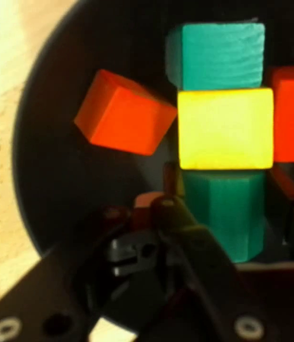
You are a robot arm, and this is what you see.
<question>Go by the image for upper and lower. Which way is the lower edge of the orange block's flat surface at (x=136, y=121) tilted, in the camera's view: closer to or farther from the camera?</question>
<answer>farther from the camera</answer>
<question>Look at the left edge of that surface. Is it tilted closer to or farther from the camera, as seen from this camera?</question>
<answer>closer to the camera</answer>
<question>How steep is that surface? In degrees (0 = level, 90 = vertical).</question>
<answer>32°</answer>
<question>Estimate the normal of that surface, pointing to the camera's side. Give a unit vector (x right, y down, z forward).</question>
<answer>[0.45, 0.57, -0.69]</answer>
